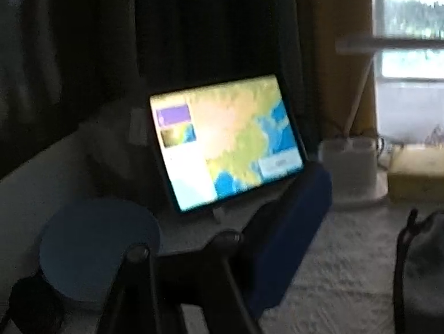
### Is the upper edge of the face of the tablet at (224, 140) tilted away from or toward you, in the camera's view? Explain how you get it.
Normal (right, down, forward): x=0.27, y=-0.09, z=-0.96
Result: away

